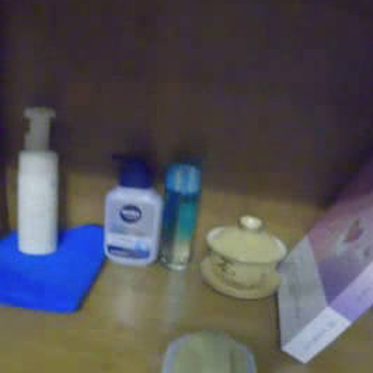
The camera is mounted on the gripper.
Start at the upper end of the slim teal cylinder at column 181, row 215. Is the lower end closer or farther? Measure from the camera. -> Farther
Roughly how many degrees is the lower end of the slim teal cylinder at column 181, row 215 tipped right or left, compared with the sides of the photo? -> Left by 4 degrees
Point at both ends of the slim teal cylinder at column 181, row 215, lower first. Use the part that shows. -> column 177, row 270 and column 184, row 160
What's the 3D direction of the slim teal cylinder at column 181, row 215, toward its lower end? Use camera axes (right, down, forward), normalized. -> [-0.06, 0.91, 0.41]
